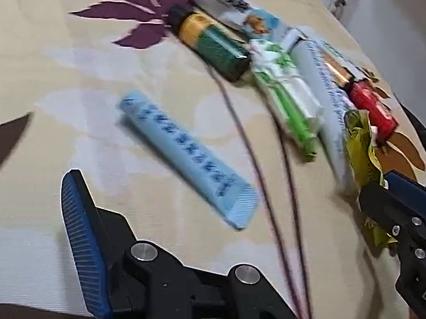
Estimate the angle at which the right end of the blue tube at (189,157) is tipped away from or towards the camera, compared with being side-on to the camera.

2 deg away

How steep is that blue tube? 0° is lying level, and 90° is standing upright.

7 deg

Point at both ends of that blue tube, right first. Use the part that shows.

(253,217) and (122,99)

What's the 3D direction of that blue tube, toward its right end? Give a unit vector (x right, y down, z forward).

[0.75, 0.65, 0.09]

